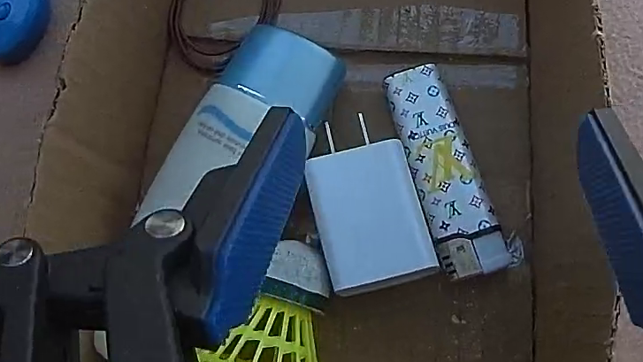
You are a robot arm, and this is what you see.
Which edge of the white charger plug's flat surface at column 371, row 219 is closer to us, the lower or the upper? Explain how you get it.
Normal (right, down, forward): (-0.17, -0.28, -0.95)
Result: The lower edge
